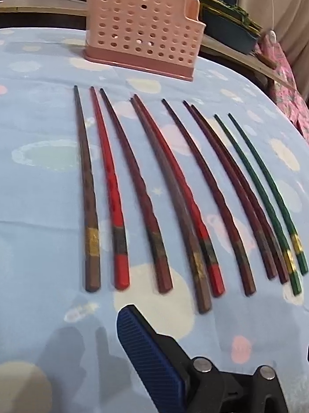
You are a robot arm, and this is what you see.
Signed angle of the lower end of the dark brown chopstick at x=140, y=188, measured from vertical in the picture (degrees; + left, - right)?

-18

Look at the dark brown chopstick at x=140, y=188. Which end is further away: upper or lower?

The upper end.

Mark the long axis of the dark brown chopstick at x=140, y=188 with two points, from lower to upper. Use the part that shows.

x=166, y=293 and x=101, y=88

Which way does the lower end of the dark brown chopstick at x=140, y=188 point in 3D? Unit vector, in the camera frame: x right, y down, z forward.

(0.25, 0.77, -0.59)

